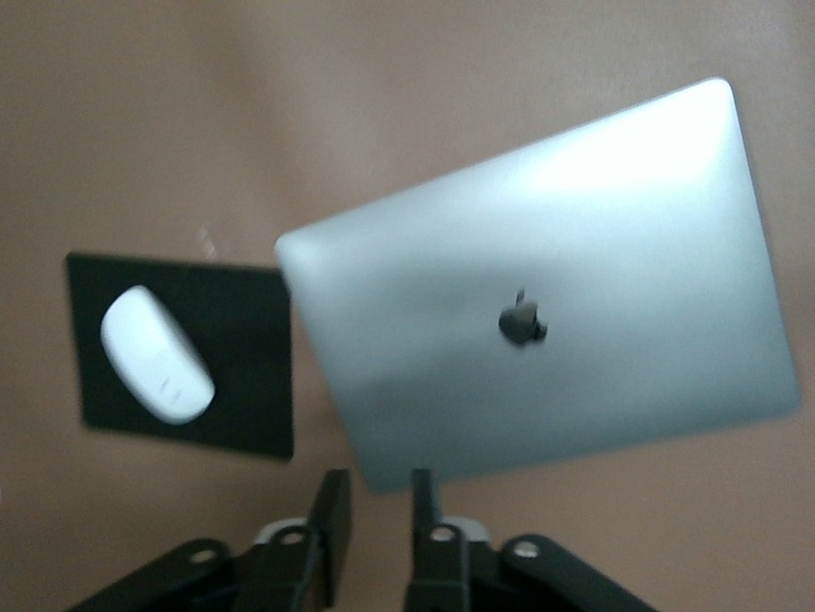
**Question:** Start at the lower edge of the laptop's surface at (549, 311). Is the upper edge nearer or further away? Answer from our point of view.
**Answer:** nearer

